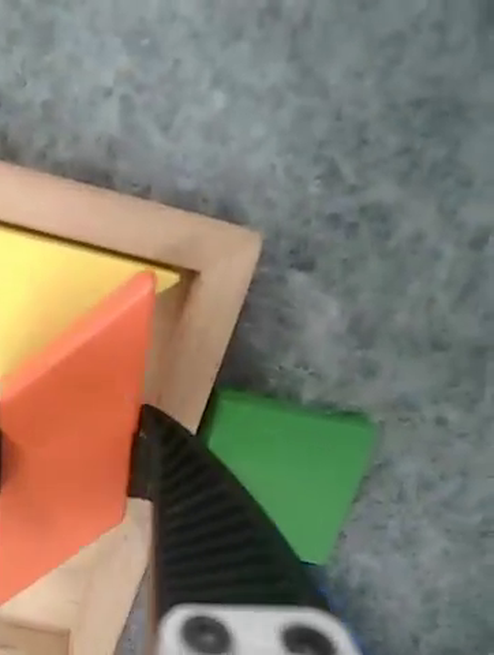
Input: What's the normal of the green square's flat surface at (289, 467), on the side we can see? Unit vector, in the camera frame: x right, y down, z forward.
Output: [0.25, 0.31, -0.92]
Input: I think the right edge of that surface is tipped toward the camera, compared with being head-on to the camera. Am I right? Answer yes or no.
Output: No
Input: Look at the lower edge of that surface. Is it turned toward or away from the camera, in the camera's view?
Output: Away from the camera
